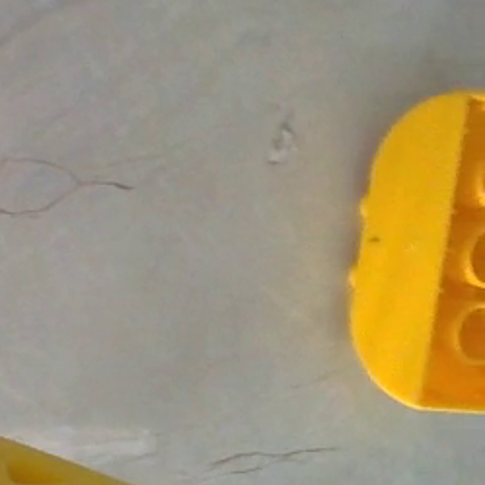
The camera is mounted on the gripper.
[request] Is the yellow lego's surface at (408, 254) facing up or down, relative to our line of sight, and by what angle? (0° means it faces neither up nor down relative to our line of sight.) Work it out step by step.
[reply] Normal (right, down, forward): x=-0.80, y=-0.07, z=-0.59
Result: 5° up
